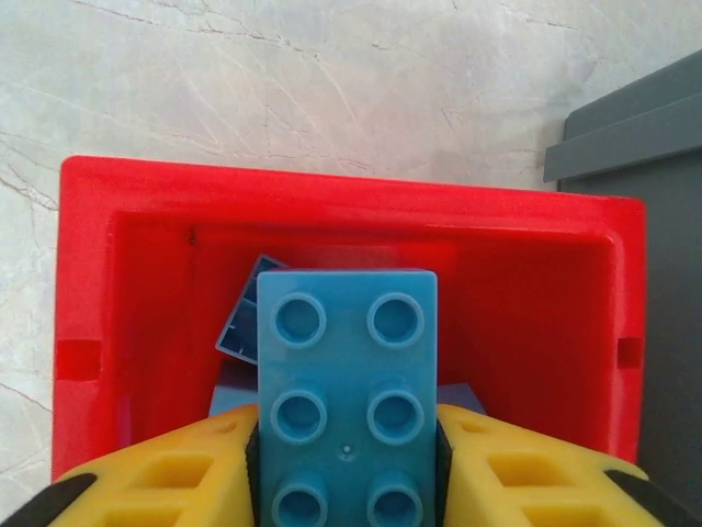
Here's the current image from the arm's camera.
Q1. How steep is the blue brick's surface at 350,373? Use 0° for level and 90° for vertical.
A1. 11°

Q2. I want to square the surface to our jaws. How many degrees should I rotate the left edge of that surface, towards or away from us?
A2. Turn it 2° away from us

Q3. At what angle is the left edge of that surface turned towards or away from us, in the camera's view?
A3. 2° towards us

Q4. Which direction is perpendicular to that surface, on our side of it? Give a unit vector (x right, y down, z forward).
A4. (0.04, -0.04, -1.00)

